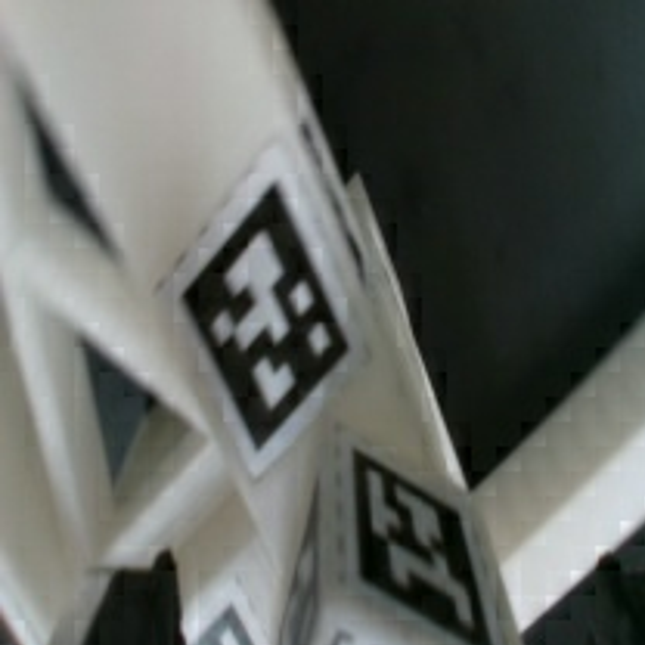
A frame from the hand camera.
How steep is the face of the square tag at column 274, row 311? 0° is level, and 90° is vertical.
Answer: 4°
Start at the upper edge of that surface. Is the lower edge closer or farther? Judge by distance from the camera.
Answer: Farther
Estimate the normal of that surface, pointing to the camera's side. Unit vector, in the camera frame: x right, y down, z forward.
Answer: [-0.04, 0.29, -0.96]
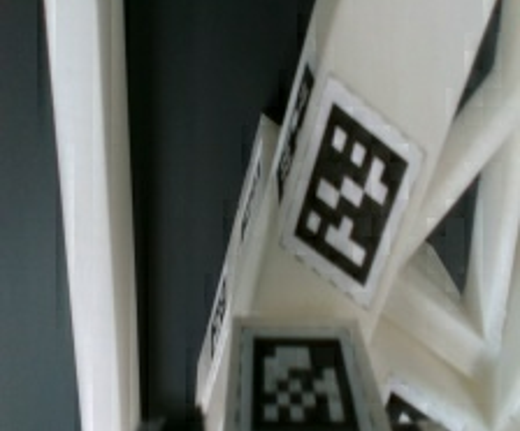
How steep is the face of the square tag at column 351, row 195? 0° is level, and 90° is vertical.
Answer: 1°
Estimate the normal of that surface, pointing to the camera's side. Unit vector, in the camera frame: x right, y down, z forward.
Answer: [0.01, 0.37, -0.93]
